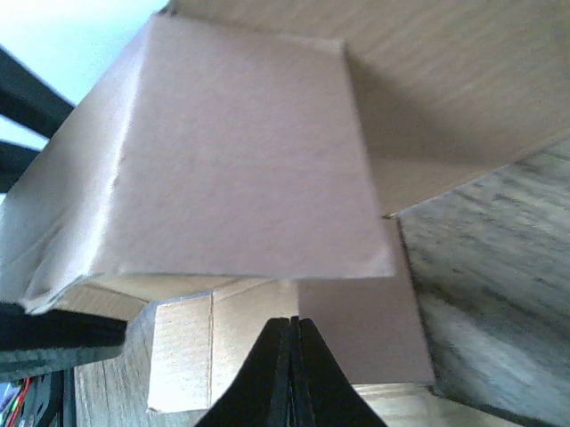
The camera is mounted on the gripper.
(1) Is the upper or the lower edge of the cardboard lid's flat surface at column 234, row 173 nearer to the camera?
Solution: lower
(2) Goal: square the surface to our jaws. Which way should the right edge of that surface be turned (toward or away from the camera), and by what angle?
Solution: turn it 14 deg toward the camera
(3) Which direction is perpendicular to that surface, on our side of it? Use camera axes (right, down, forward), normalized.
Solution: [0.23, -0.49, -0.84]
